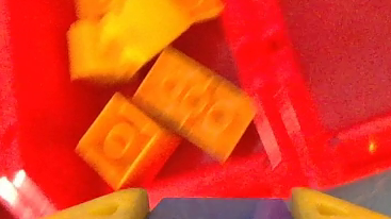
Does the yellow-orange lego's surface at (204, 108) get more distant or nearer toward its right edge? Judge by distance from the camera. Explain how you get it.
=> Normal (right, down, forward): [-0.37, -0.13, -0.92]
Result: nearer
